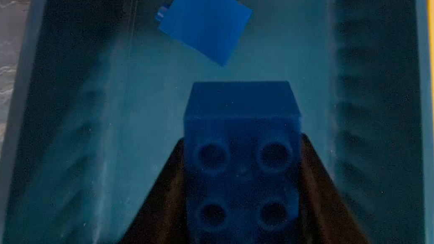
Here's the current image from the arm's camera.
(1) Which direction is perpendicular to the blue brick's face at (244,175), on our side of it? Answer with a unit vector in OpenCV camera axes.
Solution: x=-0.02, y=0.39, z=-0.92
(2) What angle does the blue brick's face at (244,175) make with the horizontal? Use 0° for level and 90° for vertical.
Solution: 11°
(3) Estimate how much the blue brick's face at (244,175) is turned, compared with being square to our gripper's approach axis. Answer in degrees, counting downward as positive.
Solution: -27
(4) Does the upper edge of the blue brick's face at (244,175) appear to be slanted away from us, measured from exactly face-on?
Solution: no
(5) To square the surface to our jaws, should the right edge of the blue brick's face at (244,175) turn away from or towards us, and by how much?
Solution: turn it towards us by 2°
